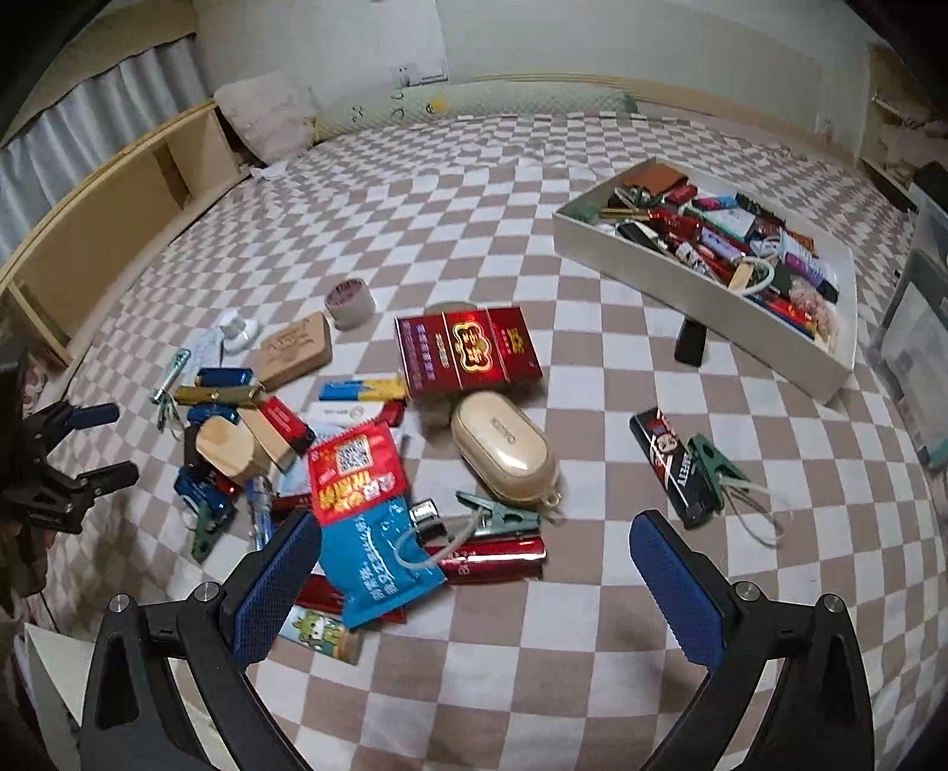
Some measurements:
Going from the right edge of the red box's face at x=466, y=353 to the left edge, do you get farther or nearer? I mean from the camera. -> Nearer
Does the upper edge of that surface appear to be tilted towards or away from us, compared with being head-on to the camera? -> Away
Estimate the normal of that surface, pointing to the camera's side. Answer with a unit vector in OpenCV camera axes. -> [0.22, -0.36, -0.91]
